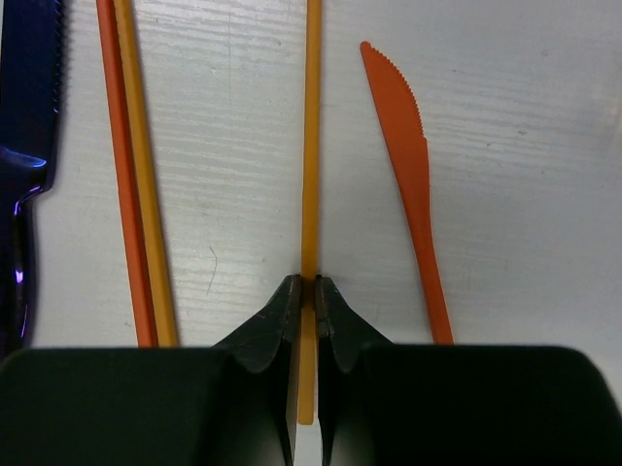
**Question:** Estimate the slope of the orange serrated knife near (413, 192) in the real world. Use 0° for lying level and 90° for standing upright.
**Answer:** 2°

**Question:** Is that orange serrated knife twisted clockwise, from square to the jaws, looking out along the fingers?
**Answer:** no

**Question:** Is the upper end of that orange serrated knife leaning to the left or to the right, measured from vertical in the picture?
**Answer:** left

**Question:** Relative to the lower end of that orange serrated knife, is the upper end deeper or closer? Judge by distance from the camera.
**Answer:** closer

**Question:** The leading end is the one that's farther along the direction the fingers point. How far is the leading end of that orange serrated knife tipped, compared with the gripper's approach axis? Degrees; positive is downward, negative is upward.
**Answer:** -57

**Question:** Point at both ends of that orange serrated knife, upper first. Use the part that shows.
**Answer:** (379, 36) and (445, 344)

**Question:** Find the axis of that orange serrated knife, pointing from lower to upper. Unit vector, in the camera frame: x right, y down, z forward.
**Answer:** [-0.27, -0.93, -0.26]

